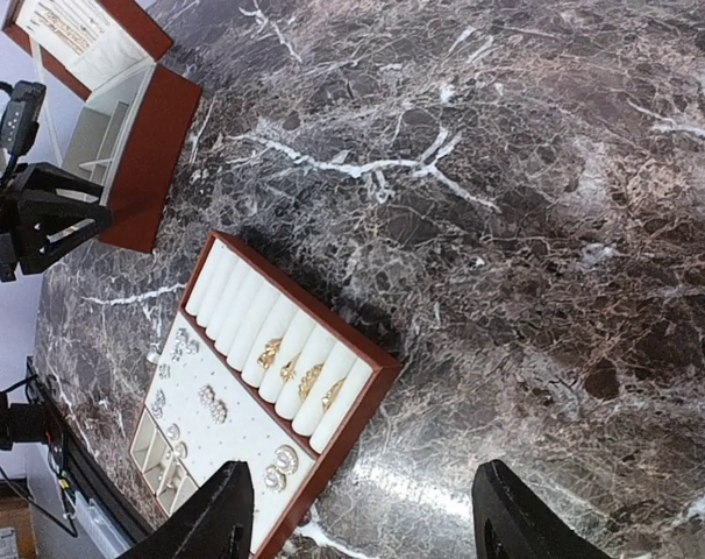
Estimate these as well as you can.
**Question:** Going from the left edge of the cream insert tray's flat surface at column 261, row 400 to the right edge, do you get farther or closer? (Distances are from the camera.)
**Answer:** Closer

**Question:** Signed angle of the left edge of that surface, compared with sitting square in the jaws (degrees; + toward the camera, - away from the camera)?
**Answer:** -30

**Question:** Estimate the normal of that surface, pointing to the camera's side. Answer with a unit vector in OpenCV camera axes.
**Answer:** x=-0.53, y=-0.17, z=-0.83

